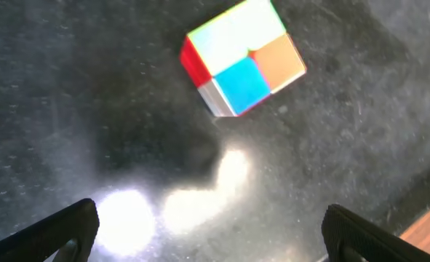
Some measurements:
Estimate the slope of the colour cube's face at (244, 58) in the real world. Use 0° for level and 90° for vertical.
4°
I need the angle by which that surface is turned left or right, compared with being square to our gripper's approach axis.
right by 12°
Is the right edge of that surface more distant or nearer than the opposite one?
more distant
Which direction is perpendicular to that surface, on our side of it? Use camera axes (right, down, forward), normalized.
x=0.20, y=0.09, z=-0.98
